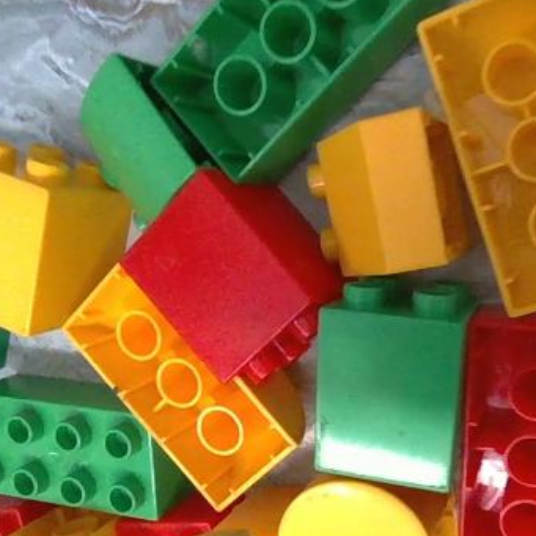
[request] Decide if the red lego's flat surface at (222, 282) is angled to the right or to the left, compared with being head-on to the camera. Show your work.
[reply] Normal (right, down, forward): [-0.42, 0.13, -0.90]
Result: Left.
